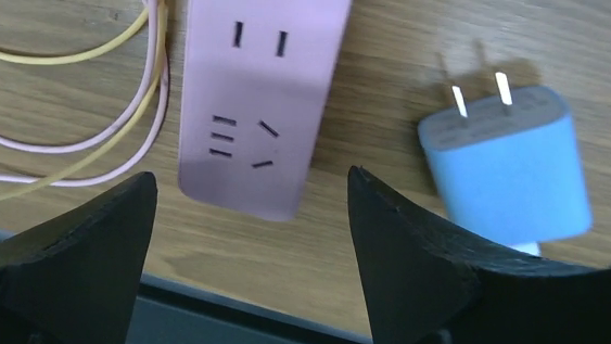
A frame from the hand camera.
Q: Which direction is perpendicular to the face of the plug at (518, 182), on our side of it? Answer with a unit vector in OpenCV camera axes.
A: (-0.11, 0.49, -0.87)
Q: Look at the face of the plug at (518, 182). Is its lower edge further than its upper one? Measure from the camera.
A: yes
